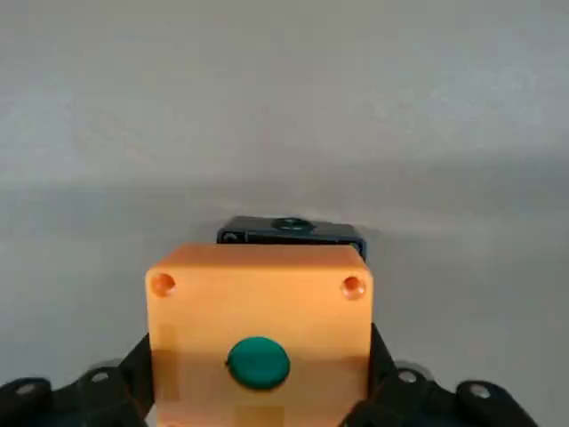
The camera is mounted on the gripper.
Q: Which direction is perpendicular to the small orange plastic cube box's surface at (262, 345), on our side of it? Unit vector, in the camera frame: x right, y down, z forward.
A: (-0.01, 0.14, -0.99)
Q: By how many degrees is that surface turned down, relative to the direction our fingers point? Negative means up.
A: 1
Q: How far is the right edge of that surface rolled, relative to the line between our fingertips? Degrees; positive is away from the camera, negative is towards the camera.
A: 1
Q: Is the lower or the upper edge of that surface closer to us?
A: Upper.
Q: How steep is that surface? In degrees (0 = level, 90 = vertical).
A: 2°.
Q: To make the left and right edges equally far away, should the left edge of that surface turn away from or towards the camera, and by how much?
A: Turn it 4° towards the camera.
